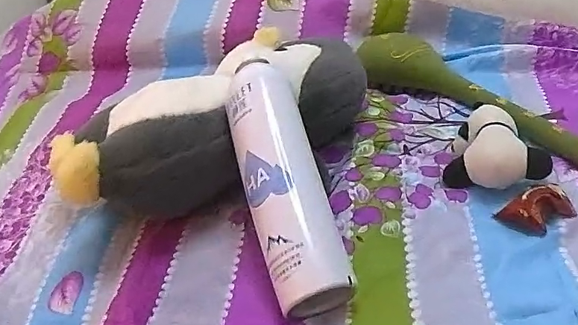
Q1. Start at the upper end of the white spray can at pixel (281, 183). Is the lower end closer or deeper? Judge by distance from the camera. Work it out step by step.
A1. Ends: lower (323, 314); upper (249, 50)
Axis, upper to lower (right, down, forward): x=0.26, y=0.82, z=-0.52
Result: closer

